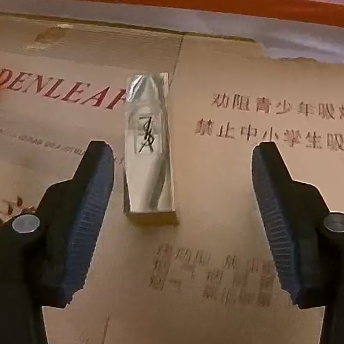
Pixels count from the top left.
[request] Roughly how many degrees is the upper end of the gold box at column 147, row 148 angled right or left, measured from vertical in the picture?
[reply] 2 degrees left
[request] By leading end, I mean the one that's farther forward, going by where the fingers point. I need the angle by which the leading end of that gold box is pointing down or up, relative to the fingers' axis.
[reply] 37 degrees up
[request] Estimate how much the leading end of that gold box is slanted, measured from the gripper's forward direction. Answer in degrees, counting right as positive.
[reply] -6
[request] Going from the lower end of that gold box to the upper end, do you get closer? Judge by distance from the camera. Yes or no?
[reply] no
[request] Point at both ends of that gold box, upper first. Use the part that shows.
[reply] column 145, row 73 and column 150, row 223
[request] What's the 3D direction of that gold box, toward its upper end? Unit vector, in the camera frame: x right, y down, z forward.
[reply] [-0.06, -0.94, 0.35]
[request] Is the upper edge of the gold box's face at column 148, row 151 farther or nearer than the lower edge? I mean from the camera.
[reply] farther
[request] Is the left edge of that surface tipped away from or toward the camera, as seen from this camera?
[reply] away
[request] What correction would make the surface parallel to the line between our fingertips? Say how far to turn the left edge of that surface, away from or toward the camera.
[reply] turn it 8 degrees toward the camera
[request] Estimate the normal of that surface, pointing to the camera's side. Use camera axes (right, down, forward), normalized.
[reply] [-0.16, -0.33, -0.93]
